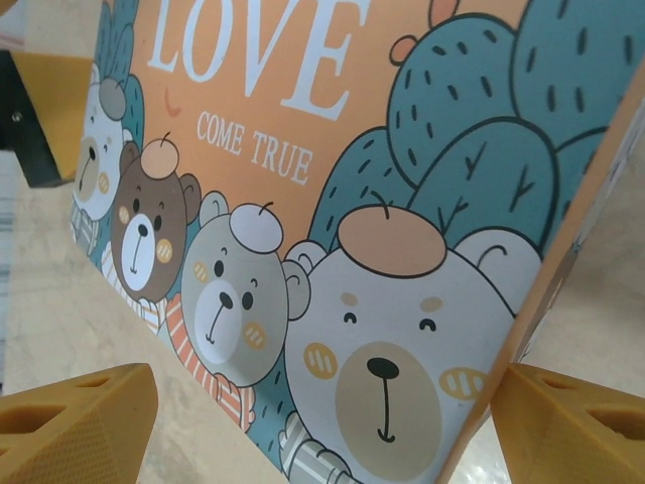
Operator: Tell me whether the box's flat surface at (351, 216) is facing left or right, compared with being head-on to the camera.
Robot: left
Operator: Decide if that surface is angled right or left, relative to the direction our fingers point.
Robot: left
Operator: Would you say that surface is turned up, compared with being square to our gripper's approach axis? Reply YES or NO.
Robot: YES
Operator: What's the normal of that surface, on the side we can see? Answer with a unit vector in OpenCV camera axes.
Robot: (-0.59, 0.07, -0.80)
